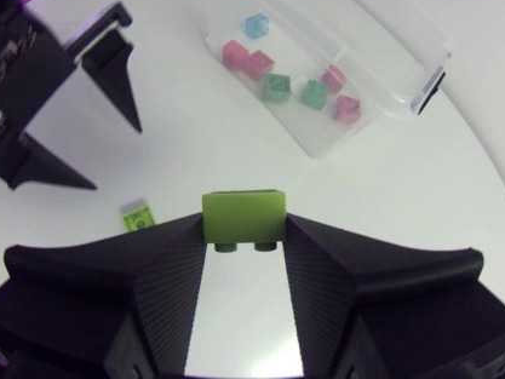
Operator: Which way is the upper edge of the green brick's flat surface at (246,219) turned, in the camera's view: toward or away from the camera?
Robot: Toward
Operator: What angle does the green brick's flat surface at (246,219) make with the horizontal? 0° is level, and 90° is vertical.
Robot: 25 deg
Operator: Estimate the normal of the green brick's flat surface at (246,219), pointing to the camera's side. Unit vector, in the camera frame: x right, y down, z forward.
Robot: x=0.02, y=0.11, z=-0.99
